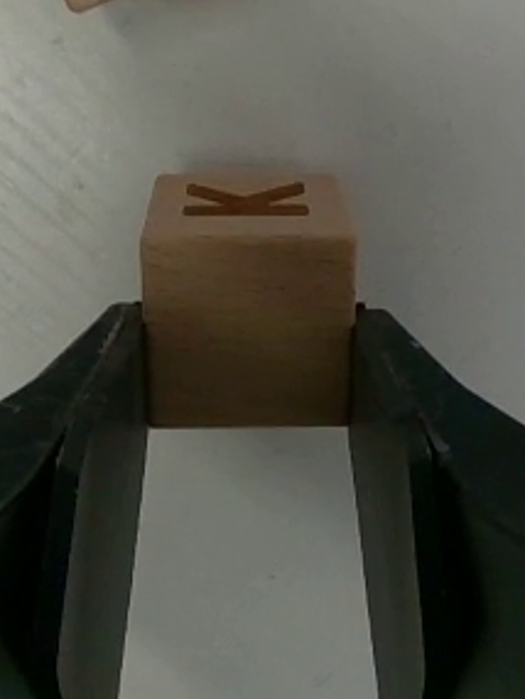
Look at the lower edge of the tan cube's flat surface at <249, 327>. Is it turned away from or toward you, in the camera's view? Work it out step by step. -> Normal (right, down, forward): [0.02, 0.43, -0.90]
Result: Away from me
